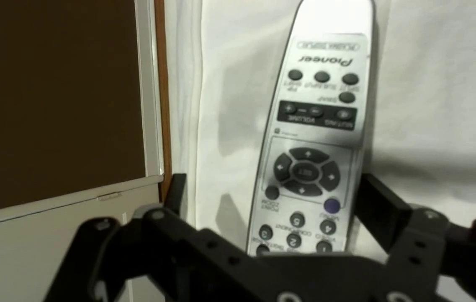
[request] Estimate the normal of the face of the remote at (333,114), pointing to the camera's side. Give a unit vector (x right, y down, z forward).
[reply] (-0.33, 0.00, -0.94)
